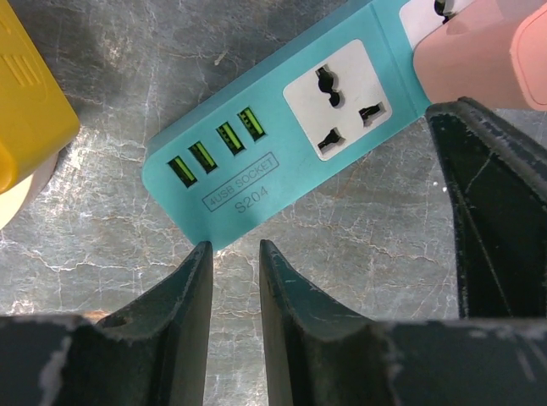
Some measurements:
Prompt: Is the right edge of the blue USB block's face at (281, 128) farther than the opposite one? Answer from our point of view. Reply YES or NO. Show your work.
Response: Normal (right, down, forward): (0.24, 0.36, -0.90)
Result: YES

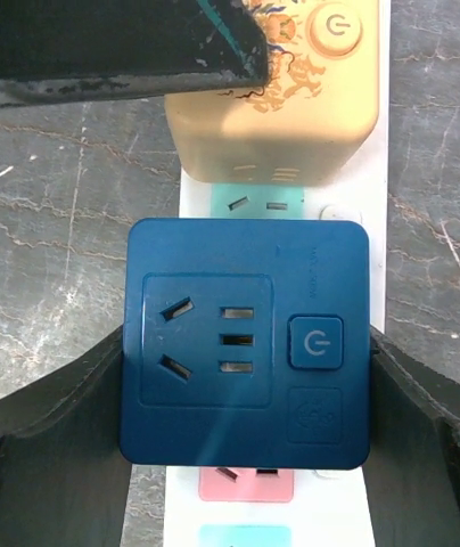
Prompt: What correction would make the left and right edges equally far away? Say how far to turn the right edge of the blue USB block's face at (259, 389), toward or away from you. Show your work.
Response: Normal (right, down, forward): (-0.08, -0.12, -0.99)
Result: Turn it 1° away from me.

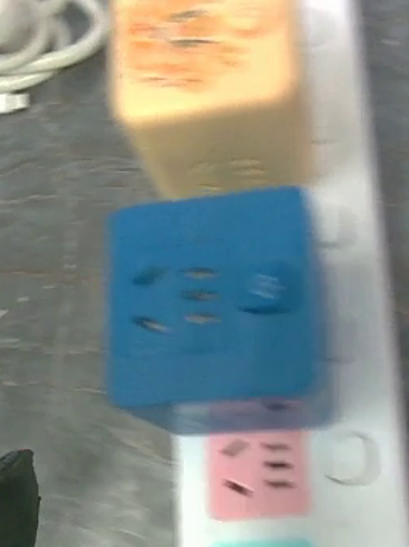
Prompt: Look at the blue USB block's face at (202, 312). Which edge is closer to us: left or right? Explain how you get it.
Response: Normal (right, down, forward): (-0.26, -0.35, -0.90)
Result: Right.

